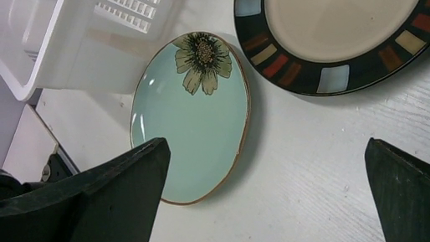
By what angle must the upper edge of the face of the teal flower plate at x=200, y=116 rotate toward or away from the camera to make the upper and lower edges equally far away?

Turn it 6 degrees toward the camera.

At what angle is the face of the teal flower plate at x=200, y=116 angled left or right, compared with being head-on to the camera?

47 degrees left.

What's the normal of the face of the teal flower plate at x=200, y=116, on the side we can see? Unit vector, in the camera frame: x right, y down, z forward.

(-0.70, -0.06, -0.71)

